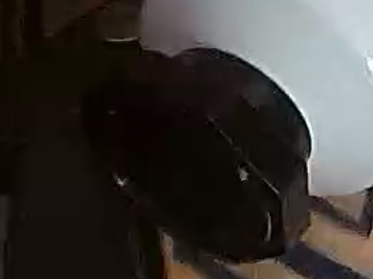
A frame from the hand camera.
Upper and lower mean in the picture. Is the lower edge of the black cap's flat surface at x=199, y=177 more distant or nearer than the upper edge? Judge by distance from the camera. more distant
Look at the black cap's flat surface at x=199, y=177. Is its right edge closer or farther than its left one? closer
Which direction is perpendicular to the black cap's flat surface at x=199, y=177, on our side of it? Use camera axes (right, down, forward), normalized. x=-0.37, y=0.56, z=-0.74
